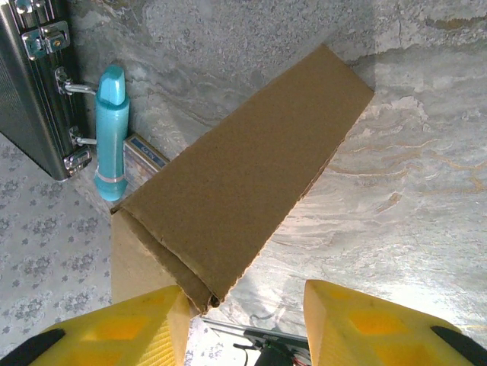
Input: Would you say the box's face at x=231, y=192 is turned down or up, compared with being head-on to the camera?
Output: Up.
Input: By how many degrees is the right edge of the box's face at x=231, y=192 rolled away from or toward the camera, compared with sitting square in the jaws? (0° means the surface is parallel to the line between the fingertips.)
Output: 16° away.
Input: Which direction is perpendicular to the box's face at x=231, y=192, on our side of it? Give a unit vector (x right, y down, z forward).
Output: x=0.26, y=-0.43, z=-0.87
